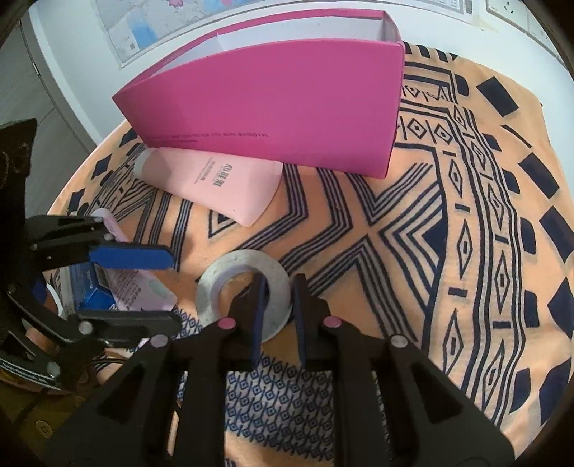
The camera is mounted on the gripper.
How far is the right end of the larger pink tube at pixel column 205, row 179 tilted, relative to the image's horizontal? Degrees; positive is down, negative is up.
16
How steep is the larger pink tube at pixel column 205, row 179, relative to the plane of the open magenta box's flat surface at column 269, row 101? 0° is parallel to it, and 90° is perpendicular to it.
3°
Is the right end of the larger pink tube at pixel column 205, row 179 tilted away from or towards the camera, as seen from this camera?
Towards
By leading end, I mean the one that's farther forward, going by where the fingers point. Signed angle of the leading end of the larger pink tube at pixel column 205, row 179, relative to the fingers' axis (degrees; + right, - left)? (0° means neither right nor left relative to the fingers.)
-69
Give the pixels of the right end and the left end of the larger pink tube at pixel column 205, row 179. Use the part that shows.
column 275, row 200 and column 135, row 160
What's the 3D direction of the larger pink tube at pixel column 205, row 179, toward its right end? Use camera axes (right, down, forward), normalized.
(0.92, 0.32, -0.23)
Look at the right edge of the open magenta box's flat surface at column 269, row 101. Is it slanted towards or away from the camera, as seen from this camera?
Towards
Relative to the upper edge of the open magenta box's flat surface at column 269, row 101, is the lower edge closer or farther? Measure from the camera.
Farther
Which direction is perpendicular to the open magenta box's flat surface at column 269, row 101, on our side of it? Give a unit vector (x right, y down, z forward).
(-0.34, 0.86, -0.38)
